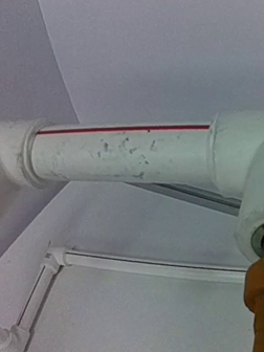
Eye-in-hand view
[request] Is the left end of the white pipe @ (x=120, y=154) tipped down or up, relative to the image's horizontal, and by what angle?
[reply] 0 deg.
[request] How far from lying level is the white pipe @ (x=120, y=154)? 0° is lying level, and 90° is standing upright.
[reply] 0 deg.
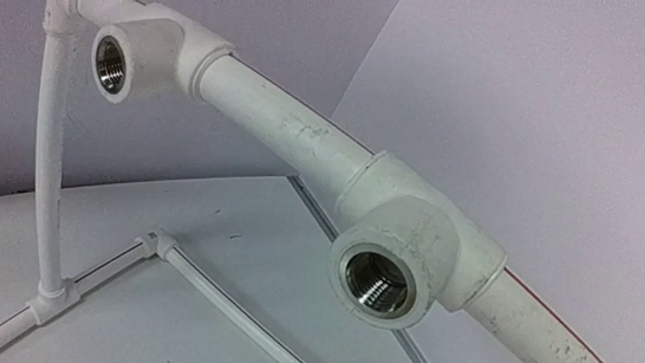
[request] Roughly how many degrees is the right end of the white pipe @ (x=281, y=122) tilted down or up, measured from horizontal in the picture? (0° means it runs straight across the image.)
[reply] Down by 39 deg.
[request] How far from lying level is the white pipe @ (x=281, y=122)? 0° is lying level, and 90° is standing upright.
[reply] 2 deg.
